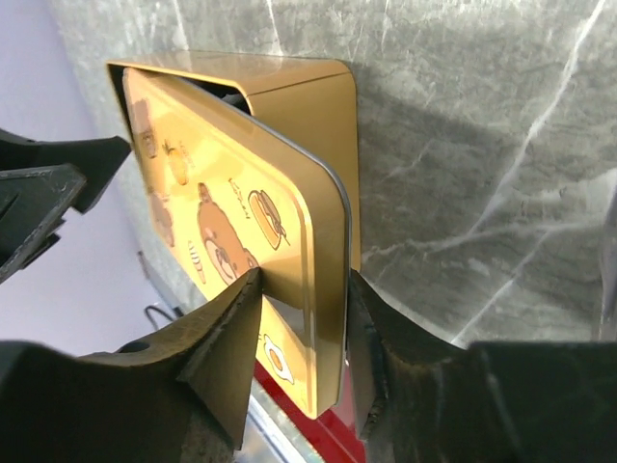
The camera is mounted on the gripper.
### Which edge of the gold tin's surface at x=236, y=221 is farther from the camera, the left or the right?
Left.

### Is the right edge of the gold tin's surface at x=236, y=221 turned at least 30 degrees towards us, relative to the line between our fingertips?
Yep.

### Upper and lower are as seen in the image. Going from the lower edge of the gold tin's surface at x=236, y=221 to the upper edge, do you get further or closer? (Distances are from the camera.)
Closer.

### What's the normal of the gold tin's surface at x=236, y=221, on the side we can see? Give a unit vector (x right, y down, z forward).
x=-0.80, y=0.32, z=-0.51

